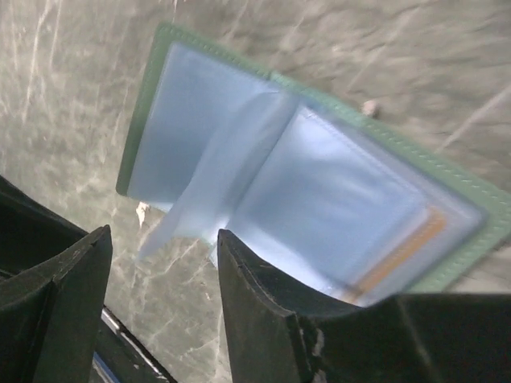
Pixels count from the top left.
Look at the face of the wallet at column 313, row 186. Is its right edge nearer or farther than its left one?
Nearer

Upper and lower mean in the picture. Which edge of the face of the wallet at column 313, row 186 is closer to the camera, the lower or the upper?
Upper

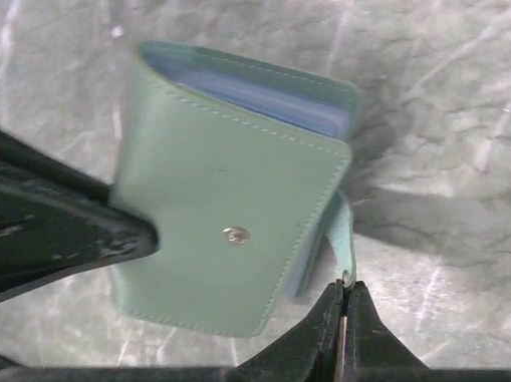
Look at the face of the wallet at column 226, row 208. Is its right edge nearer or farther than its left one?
Nearer

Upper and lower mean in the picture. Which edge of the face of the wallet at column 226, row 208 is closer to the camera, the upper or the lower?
Upper

